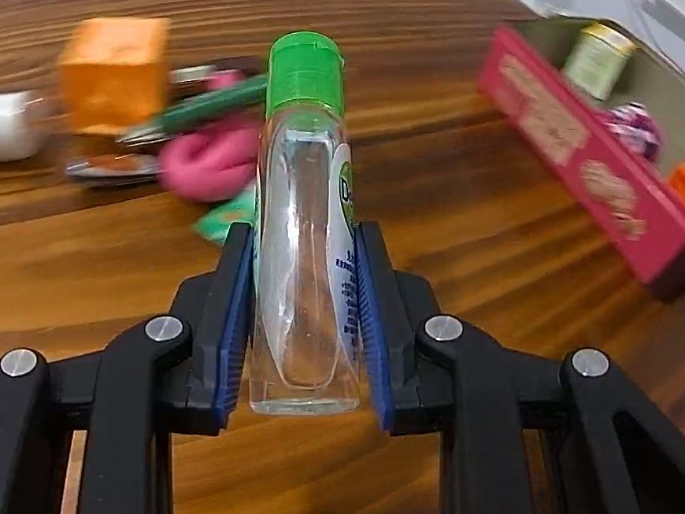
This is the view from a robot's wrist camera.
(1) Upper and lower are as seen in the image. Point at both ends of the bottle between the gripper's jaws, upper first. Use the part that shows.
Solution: (305, 32) and (305, 414)
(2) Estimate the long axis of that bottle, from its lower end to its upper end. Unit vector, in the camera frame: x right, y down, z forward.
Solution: [-0.04, -0.93, 0.35]
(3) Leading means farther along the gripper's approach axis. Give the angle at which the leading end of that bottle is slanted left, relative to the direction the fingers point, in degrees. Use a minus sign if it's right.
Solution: 0
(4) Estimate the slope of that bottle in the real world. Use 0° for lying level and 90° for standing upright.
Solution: 13°
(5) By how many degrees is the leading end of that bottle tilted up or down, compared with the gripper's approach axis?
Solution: up by 37°
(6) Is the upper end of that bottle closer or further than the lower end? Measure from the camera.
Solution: further
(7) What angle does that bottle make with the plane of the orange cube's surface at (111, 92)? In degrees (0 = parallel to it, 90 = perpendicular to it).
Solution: 74°
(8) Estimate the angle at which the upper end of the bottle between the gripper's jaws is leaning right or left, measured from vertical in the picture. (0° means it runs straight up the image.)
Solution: 0°
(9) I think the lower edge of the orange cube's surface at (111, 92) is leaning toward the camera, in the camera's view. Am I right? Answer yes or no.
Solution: no
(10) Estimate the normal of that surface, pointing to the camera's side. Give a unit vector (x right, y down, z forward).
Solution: [0.15, 0.81, -0.56]
